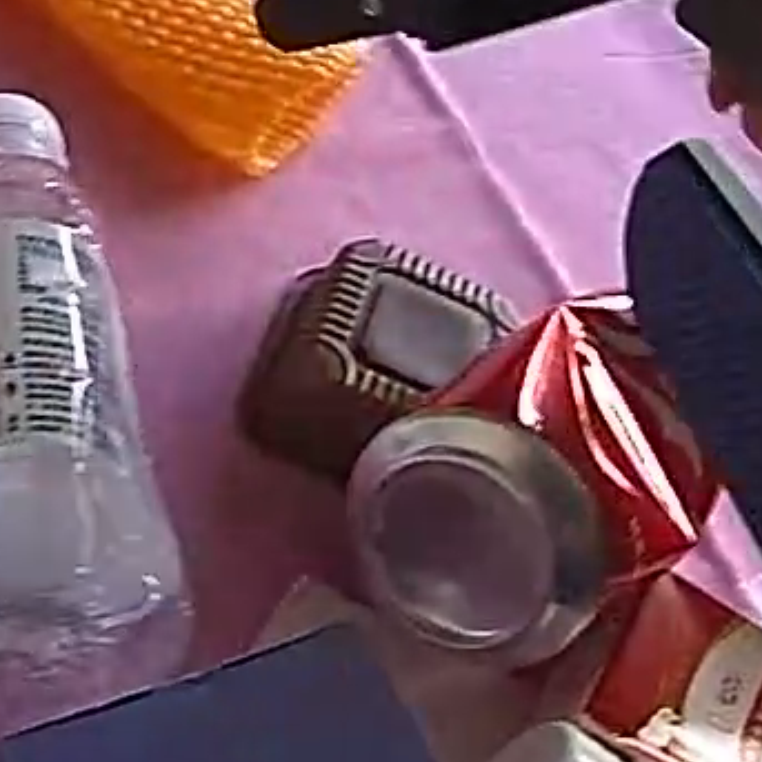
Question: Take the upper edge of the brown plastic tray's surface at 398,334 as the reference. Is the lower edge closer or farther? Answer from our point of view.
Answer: closer

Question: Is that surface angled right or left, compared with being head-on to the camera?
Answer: right

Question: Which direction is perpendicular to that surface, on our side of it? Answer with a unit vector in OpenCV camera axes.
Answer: x=0.40, y=-0.54, z=-0.74

